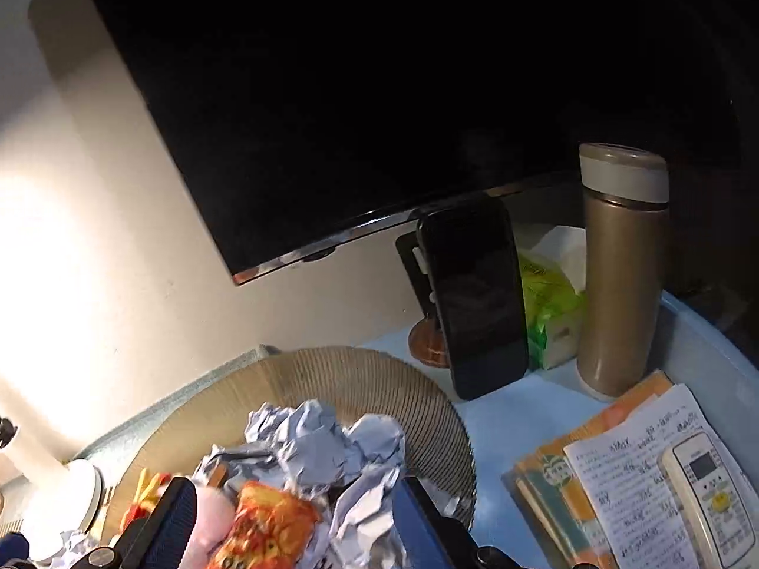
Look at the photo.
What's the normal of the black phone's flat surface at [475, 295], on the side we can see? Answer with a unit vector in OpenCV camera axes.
(0.24, 0.25, -0.94)

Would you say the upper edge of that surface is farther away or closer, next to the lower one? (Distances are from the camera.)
closer

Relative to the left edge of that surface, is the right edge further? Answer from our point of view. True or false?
true

